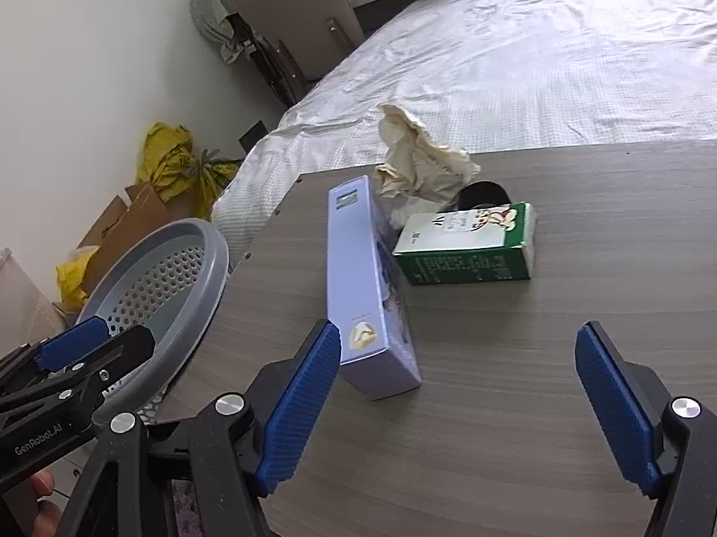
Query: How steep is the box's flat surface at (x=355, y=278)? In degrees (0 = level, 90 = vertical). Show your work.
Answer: Normal (right, down, forward): [-0.45, -0.62, -0.64]
Up: [-0.46, -0.62, -0.64]
Result: 0°
